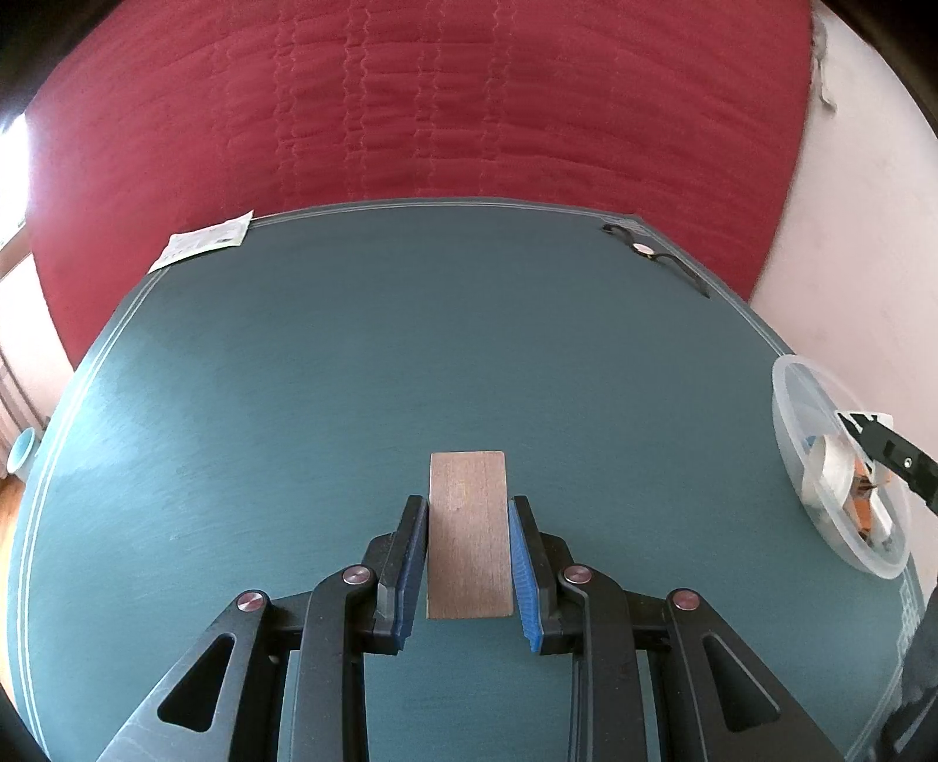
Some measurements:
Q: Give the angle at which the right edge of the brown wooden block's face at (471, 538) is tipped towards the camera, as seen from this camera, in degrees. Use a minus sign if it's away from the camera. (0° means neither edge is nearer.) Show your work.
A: Normal (right, down, forward): x=0.03, y=-0.57, z=-0.82
Result: -2
